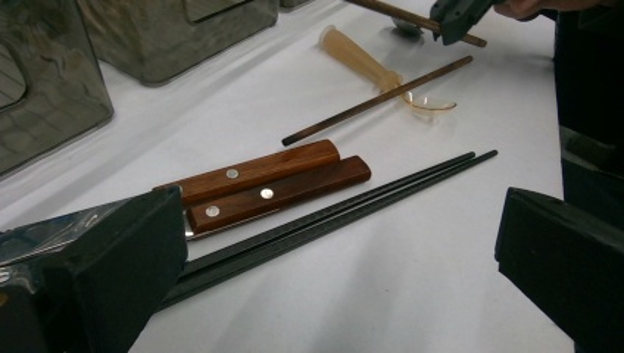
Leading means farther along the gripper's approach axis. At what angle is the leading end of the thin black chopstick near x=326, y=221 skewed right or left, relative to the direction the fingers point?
right by 58 degrees

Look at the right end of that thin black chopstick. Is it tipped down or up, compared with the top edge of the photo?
up

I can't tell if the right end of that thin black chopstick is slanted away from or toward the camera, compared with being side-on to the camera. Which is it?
away from the camera

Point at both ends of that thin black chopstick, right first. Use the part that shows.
x=494, y=148 and x=156, y=293

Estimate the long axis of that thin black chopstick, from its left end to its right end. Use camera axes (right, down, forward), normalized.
[0.84, -0.29, 0.45]

